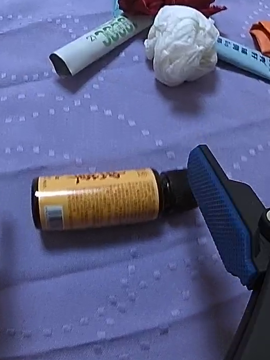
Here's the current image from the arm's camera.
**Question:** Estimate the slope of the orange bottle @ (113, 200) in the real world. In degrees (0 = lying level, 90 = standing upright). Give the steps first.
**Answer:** Ends: right (195, 188); left (31, 205)
Axis, left to right (right, down, forward): [0.97, -0.10, 0.23]
Up: [0.14, -0.34, -0.93]
Result: 3°

